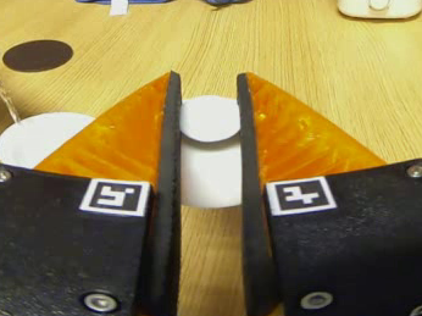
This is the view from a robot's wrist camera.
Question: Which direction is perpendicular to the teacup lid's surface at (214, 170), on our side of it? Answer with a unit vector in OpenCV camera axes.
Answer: x=-0.12, y=-0.60, z=-0.79

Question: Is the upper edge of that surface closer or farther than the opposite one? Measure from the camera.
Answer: Farther

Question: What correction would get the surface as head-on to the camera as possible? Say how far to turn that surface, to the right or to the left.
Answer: Turn it to the right by 8°

